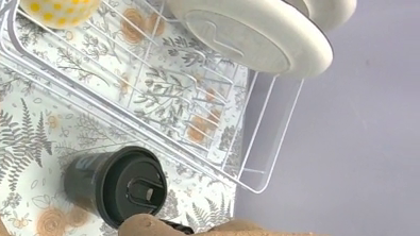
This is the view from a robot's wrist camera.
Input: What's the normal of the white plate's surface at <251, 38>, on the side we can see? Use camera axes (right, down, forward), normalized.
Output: (-0.48, 0.87, -0.14)
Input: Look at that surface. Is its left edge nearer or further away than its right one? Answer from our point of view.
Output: Further away
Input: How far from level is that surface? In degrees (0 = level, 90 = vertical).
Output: 74°
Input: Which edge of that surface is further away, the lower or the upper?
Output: Lower
